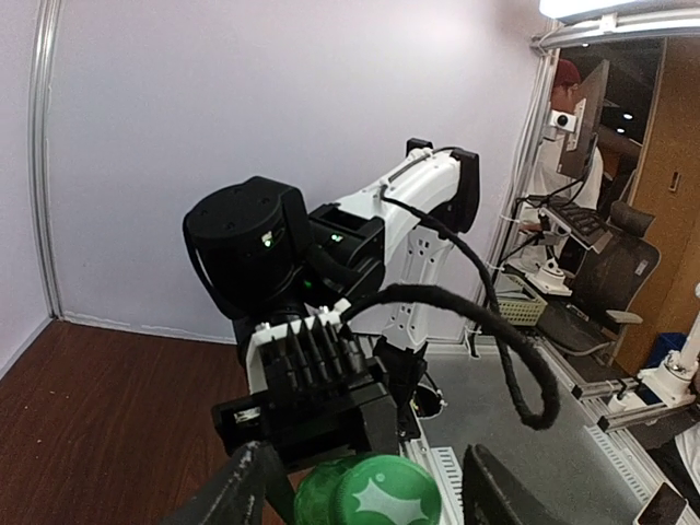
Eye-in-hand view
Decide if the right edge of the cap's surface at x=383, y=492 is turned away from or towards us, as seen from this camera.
away
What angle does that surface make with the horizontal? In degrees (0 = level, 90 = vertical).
17 degrees
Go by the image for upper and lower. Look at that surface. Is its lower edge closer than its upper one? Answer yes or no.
yes
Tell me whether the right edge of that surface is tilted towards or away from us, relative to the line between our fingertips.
away
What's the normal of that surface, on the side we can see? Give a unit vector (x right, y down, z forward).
(0.20, -0.75, -0.63)
